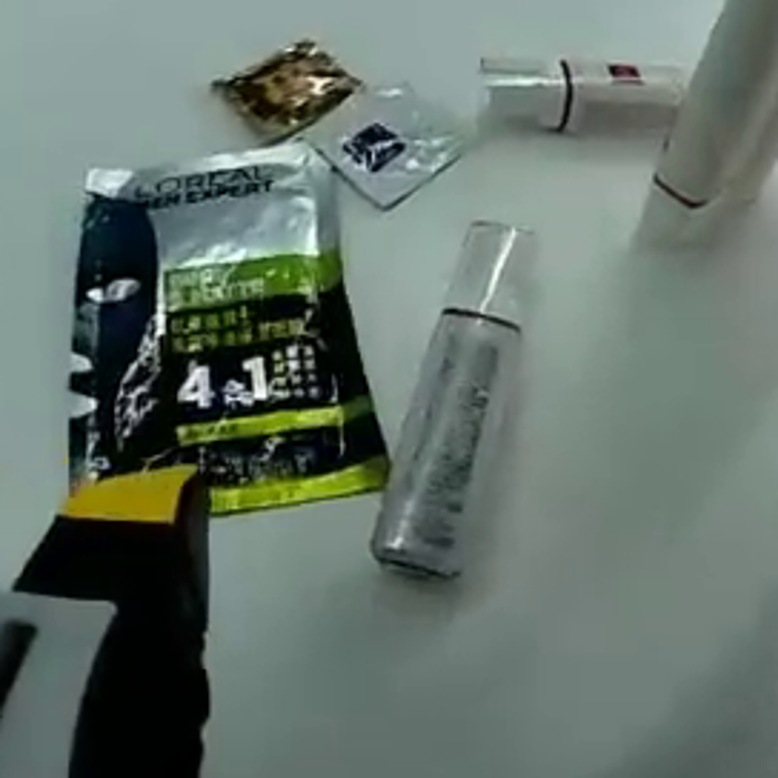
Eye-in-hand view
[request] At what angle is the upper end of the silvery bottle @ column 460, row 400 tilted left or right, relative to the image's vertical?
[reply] 15° right
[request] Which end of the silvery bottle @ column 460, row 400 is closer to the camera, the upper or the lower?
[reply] lower
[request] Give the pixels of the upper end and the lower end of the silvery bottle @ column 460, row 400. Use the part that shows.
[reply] column 508, row 224 and column 411, row 574
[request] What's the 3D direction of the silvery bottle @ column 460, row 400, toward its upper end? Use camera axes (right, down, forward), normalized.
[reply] [0.31, -0.88, 0.37]
